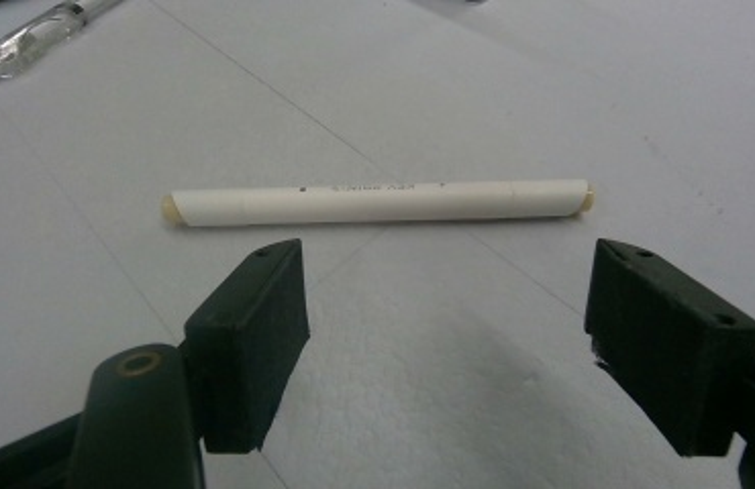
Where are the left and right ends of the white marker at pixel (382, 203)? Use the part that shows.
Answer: (162, 211) and (592, 197)
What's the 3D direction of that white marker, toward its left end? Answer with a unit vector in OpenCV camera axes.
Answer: (-1.00, 0.03, 0.06)
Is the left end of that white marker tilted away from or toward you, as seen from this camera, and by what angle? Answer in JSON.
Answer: {"direction": "away", "degrees": 3}
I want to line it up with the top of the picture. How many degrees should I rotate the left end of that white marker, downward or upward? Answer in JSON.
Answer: {"turn": "up", "degrees": 2}
